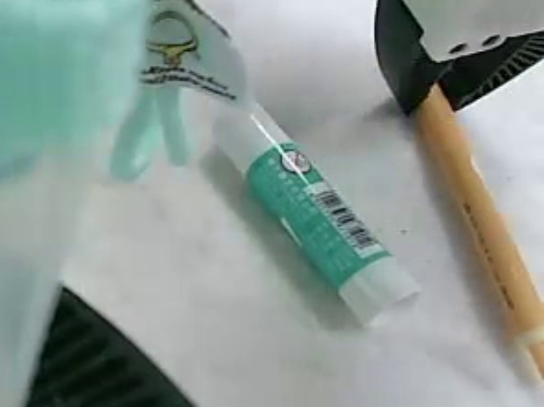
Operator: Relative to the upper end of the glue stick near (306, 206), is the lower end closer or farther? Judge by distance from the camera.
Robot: closer
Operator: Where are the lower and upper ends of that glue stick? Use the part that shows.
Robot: (393, 309) and (227, 112)
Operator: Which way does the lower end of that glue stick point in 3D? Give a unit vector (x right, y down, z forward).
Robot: (0.54, 0.72, -0.44)
